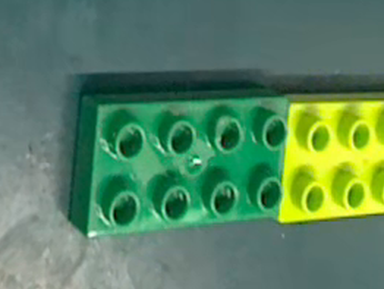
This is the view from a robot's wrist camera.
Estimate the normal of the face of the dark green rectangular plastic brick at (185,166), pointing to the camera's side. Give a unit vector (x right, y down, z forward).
x=0.55, y=0.25, z=-0.79
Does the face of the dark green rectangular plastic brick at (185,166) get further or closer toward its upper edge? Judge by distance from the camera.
Closer
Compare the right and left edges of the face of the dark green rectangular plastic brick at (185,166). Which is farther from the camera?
The right edge
